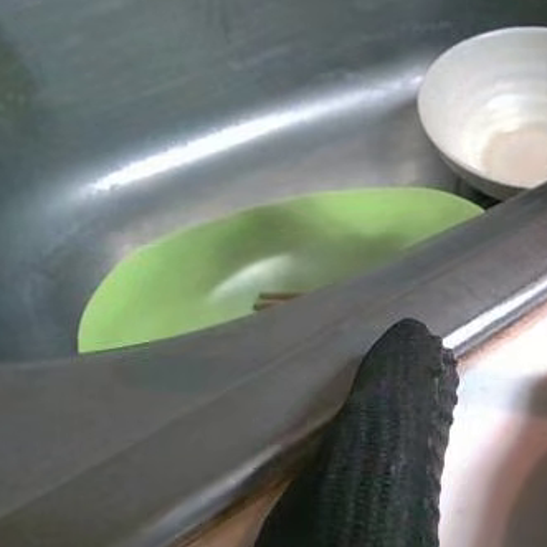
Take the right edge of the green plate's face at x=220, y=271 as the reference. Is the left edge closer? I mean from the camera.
no

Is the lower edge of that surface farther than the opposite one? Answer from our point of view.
no

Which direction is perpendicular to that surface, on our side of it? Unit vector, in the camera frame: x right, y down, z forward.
(-0.18, -0.72, -0.67)

